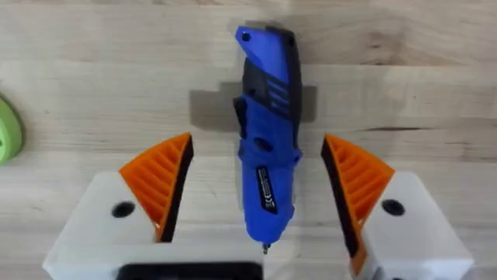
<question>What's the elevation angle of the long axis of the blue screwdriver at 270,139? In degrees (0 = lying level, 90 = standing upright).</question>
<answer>3°.</answer>
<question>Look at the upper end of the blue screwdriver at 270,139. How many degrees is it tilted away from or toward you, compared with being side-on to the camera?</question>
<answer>26° toward.</answer>
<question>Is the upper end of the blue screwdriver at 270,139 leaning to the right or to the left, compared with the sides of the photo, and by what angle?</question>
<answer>2° right.</answer>
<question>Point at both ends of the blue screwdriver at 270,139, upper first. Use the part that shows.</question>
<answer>275,26 and 265,253</answer>
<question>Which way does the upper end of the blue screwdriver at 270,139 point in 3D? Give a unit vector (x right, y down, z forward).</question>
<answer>[0.01, -0.92, -0.38]</answer>
